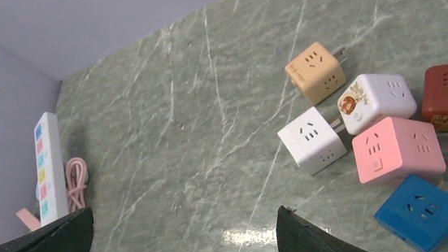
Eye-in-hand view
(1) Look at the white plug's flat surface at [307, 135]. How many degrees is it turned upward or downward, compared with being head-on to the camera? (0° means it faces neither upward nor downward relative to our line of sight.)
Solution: 25° up
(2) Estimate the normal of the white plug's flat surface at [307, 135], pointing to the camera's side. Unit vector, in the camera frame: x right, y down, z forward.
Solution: x=-0.50, y=-0.41, z=-0.76
